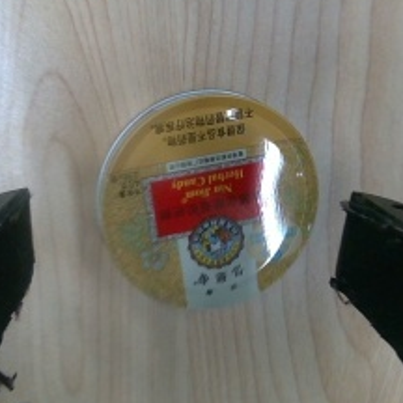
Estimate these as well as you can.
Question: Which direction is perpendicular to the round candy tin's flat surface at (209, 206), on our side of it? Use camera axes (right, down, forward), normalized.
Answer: x=0.25, y=0.29, z=-0.92

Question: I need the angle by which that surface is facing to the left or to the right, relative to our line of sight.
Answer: right by 16 deg

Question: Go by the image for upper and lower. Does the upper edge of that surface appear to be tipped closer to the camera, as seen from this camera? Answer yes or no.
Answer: yes

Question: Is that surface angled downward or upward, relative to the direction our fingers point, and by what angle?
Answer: up by 2 deg

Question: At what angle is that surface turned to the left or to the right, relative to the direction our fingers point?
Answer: right by 6 deg

